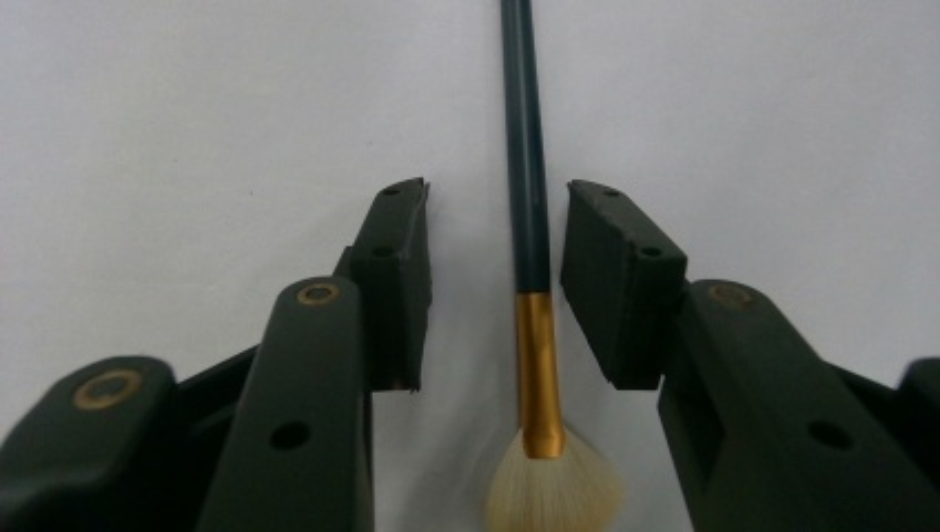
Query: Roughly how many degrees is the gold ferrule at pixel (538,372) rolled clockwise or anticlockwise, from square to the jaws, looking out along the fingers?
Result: 5° anticlockwise
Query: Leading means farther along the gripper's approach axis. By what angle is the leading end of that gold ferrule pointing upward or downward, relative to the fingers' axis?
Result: 68° upward
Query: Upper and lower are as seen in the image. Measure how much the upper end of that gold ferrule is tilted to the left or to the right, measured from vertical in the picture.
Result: 5° to the left
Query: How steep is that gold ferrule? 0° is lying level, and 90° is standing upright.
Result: 4°
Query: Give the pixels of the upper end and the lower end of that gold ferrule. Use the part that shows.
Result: (531,293) and (545,458)
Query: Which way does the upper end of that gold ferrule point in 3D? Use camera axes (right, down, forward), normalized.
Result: (-0.07, -0.99, 0.07)
